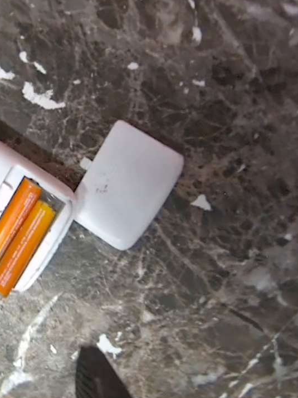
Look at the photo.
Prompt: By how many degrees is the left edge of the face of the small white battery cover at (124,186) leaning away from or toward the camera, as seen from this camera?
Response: toward the camera by 4°

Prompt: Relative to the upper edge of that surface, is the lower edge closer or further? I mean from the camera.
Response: further

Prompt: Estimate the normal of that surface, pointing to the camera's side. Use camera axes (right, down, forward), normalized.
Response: (0.13, 0.17, -0.98)

